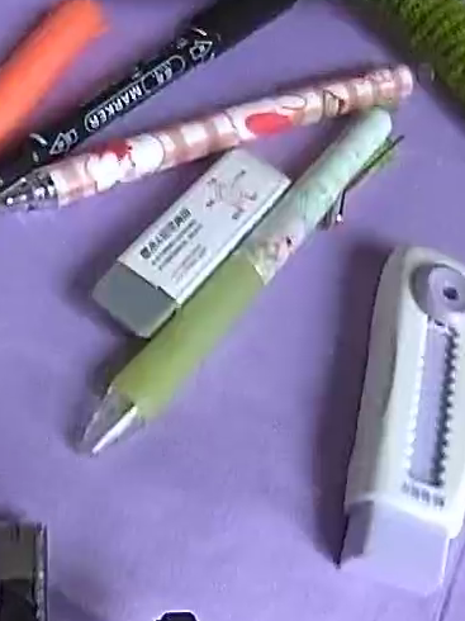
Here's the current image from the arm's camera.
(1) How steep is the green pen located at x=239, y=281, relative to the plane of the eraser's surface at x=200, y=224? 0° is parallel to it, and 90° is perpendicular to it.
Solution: 2 degrees
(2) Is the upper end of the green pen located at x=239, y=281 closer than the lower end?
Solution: no
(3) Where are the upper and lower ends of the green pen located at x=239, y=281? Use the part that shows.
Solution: x=392, y=108 and x=81, y=453
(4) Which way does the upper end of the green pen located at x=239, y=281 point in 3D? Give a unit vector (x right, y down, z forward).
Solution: x=0.55, y=-0.62, z=0.56
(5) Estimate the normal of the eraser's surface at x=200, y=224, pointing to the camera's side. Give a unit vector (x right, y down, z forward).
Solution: x=0.28, y=-0.54, z=-0.80
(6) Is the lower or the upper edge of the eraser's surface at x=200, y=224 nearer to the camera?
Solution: the lower edge
